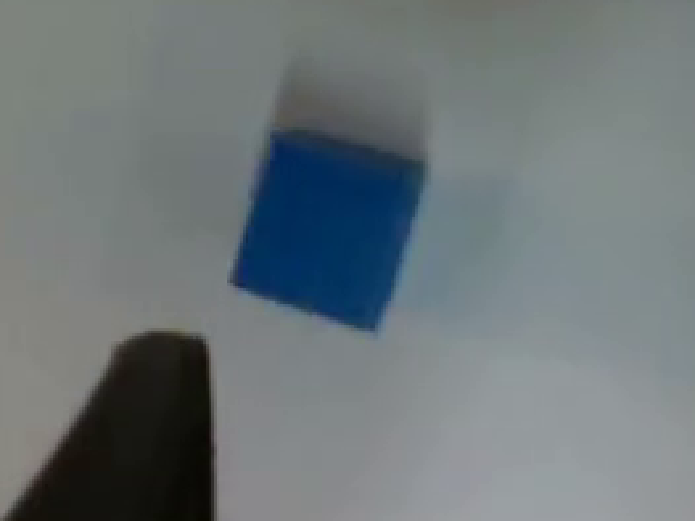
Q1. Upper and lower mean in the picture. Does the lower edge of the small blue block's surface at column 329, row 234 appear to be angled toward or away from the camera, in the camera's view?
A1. Away from the camera

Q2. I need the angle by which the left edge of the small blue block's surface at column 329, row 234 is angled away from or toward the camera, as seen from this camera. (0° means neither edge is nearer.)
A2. 9° away from the camera

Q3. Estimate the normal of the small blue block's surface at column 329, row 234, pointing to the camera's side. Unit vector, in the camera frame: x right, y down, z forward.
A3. x=-0.14, y=0.17, z=-0.98

